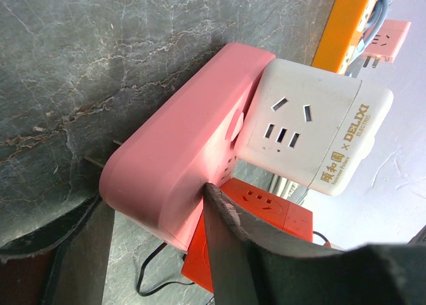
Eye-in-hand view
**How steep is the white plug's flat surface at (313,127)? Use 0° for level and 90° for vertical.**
80°

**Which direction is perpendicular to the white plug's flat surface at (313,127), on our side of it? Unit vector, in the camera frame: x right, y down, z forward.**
x=-0.32, y=0.13, z=-0.94

